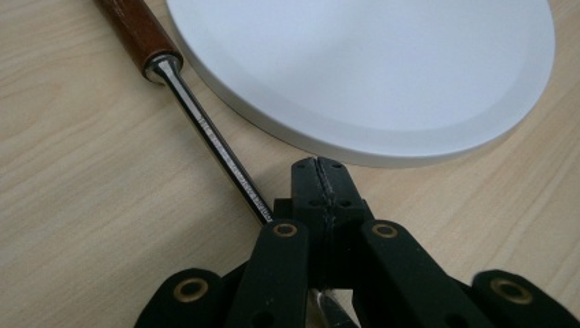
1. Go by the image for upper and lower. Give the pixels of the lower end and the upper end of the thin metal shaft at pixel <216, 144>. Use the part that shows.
<269, 221> and <158, 57>
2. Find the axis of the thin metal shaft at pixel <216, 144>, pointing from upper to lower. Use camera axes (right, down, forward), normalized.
[0.58, 0.80, -0.15]
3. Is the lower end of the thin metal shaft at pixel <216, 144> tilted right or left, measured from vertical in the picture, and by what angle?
right by 34°
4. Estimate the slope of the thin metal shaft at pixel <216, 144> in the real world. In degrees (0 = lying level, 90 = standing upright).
2°
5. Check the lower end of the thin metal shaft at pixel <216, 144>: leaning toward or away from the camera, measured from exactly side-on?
toward the camera
